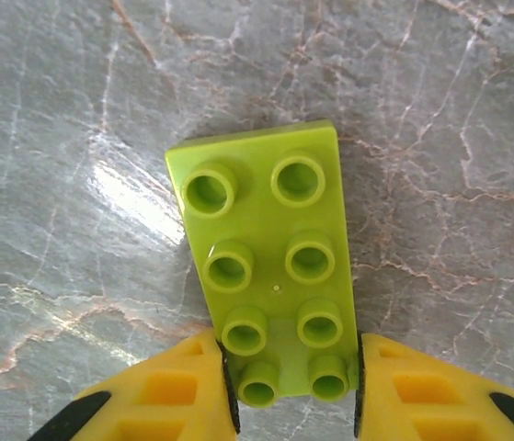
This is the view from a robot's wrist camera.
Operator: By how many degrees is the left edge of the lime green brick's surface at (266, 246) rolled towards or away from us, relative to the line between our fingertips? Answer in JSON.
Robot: {"direction": "none", "degrees": 0}
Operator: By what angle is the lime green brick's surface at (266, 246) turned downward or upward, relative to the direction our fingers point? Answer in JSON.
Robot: {"direction": "up", "degrees": 3}
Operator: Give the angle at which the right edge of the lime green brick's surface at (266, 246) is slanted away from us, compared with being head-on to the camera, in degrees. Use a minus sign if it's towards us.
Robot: -5
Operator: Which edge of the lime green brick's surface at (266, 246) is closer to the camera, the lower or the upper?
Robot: The upper edge
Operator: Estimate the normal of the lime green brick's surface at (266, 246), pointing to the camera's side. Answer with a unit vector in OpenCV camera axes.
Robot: (-0.10, 0.39, -0.91)
